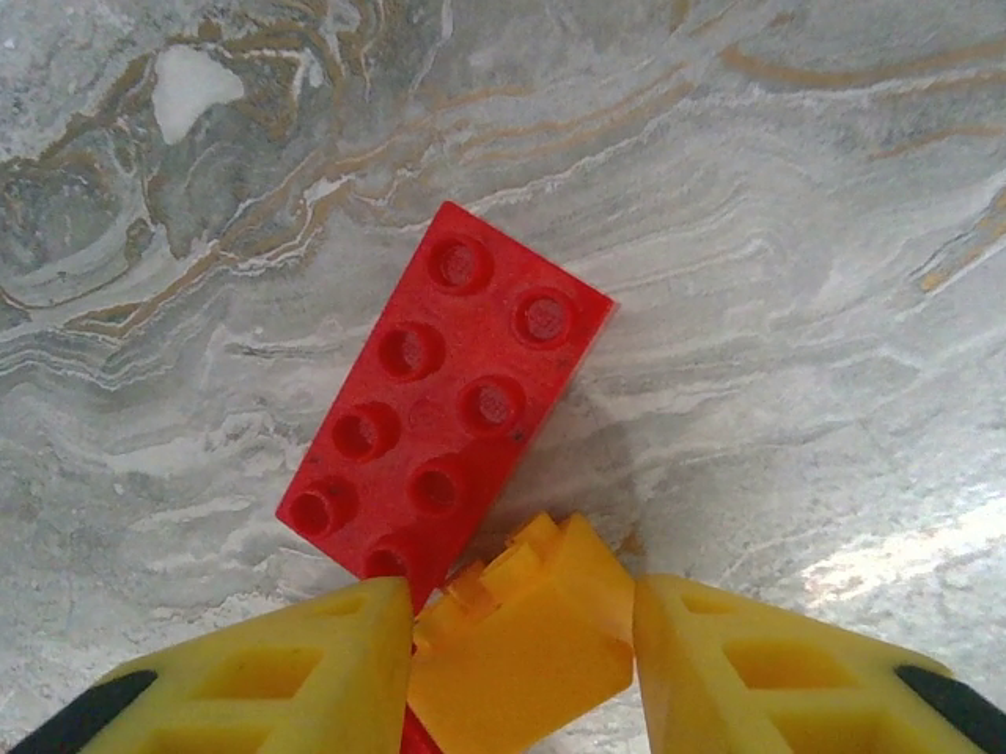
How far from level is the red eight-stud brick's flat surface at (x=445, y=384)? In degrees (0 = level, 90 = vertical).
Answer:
2 deg
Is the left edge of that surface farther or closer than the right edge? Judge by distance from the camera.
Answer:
farther
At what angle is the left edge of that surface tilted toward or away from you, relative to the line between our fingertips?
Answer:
11 deg away
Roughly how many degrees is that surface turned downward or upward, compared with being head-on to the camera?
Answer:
6 deg down
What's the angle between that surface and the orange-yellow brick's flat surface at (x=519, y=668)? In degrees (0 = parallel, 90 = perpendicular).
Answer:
12 deg
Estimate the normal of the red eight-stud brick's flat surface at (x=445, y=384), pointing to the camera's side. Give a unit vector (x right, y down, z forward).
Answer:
x=-0.22, y=0.09, z=-0.97
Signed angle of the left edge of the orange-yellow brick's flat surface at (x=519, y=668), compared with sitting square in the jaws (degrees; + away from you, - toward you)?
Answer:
4
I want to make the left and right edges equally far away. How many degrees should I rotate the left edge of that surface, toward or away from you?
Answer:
turn it 5 deg toward me
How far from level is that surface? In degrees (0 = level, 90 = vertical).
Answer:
12 deg
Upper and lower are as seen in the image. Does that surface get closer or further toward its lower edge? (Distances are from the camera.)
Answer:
further
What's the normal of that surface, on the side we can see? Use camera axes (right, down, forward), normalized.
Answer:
x=-0.10, y=0.25, z=-0.96
